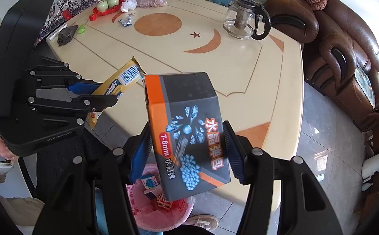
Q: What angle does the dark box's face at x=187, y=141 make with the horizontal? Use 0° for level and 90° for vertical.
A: 25°
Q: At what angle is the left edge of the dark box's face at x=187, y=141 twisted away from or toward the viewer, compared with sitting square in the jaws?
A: toward by 18°
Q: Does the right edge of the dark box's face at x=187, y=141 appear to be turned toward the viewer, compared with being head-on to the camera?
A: no
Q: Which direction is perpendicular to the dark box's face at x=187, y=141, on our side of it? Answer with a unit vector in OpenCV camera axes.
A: (0.32, -0.04, -0.95)
